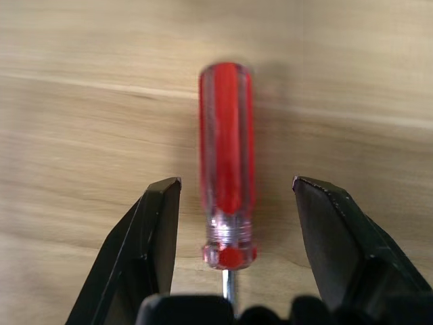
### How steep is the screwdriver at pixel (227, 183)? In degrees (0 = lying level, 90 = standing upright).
3°.

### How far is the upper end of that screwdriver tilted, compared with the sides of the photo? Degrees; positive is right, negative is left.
-1

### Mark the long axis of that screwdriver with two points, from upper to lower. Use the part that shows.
(225, 62) and (229, 311)

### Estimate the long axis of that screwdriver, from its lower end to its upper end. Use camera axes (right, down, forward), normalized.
x=-0.01, y=-0.99, z=0.11

